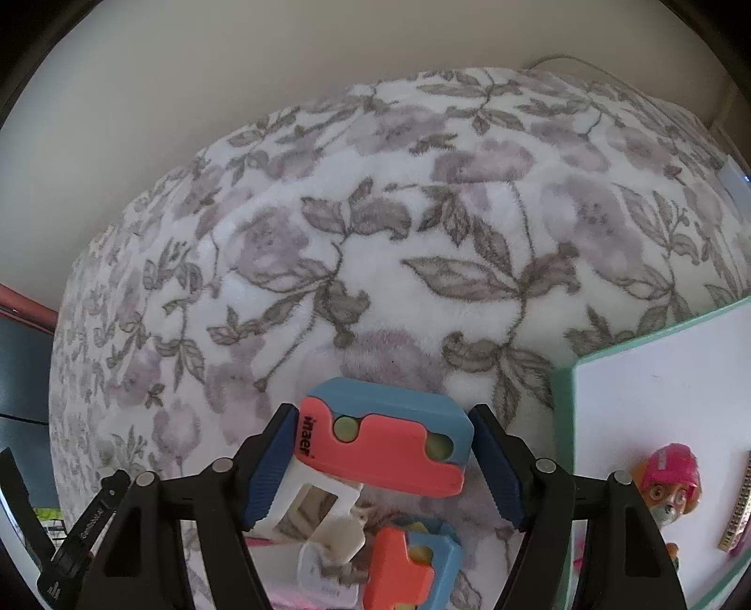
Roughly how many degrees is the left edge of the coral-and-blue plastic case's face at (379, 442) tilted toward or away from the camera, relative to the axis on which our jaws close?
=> 8° away
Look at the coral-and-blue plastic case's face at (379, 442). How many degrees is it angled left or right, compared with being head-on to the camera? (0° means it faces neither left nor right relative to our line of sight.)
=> 8° left
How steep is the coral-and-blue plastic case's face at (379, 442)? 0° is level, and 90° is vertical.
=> 7°
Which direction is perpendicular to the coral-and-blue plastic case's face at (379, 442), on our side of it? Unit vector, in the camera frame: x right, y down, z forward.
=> x=-0.15, y=-0.39, z=-0.91
